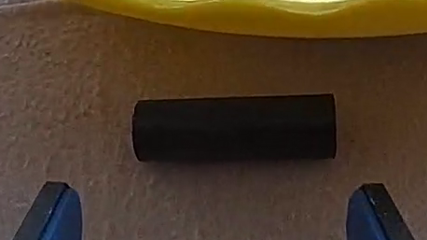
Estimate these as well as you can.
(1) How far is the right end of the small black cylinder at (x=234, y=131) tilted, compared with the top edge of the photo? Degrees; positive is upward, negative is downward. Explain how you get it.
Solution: Ends: right (x=336, y=129); left (x=131, y=132)
Result: 1
